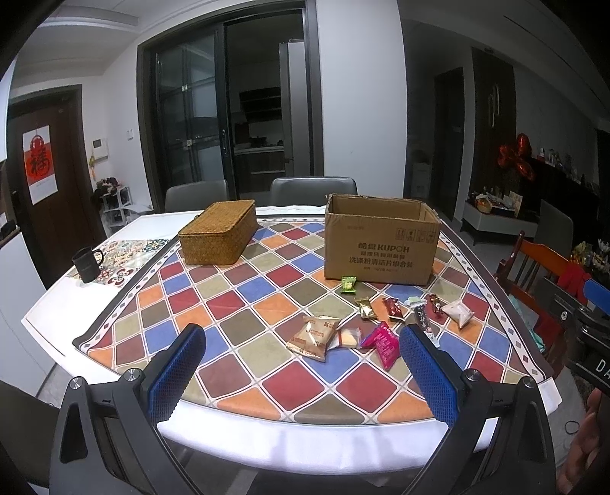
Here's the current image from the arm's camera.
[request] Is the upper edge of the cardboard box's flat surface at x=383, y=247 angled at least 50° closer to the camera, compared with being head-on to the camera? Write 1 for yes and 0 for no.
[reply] 0
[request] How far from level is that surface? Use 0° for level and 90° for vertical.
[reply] 90°.
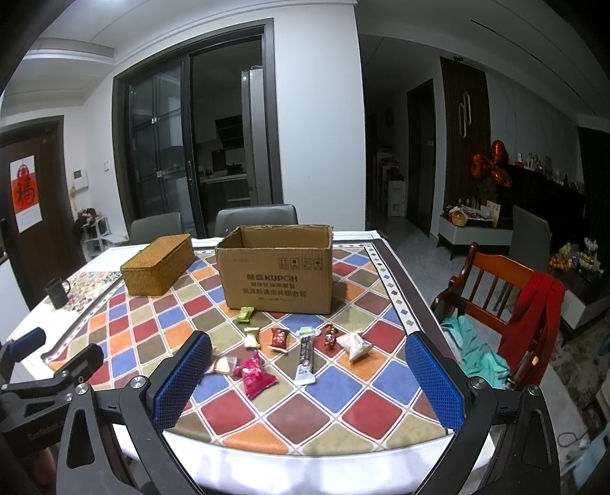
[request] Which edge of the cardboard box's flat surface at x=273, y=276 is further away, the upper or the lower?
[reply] Lower.
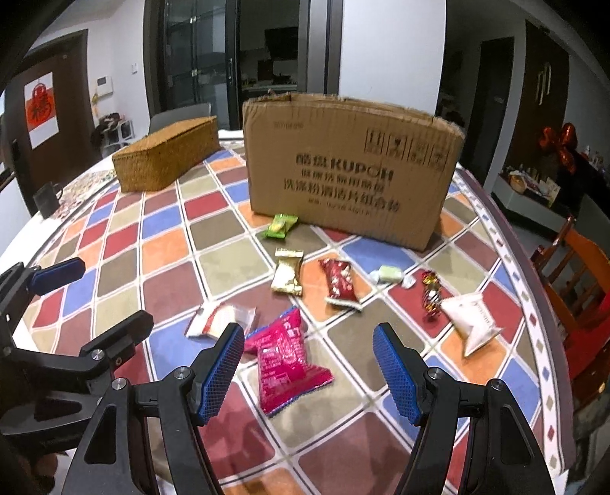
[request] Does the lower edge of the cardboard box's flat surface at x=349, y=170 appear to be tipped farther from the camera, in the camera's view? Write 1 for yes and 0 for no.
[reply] 1
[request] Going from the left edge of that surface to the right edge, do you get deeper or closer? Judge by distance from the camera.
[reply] Closer.
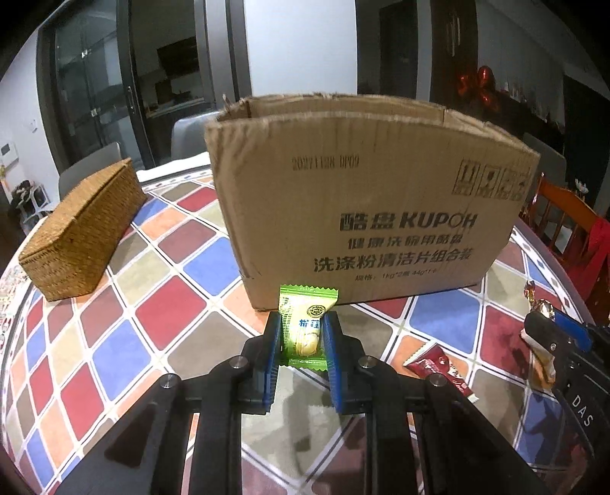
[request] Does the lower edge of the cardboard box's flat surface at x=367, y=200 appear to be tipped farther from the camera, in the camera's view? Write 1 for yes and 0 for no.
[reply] 1
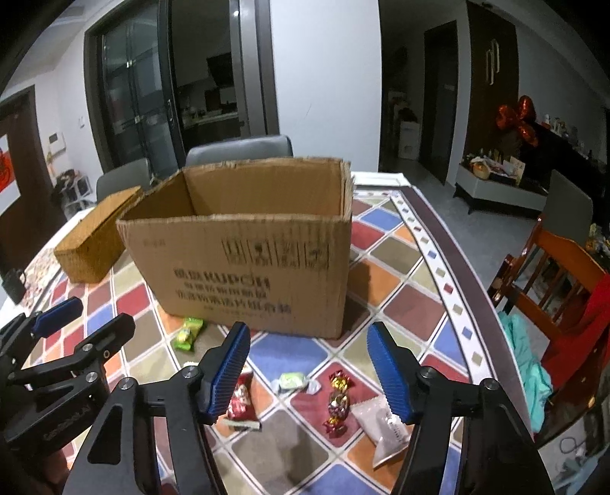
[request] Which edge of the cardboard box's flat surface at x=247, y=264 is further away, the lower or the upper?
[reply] Lower.
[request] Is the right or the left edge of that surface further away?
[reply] Left.
